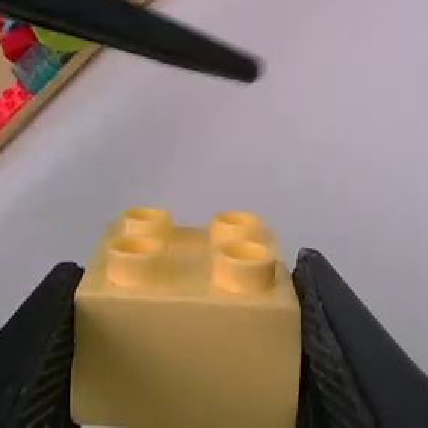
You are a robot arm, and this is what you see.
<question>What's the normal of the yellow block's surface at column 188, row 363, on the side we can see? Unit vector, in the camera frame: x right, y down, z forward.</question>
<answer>[0.01, 0.33, -0.94]</answer>
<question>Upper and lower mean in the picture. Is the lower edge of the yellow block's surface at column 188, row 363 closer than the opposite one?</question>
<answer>No</answer>
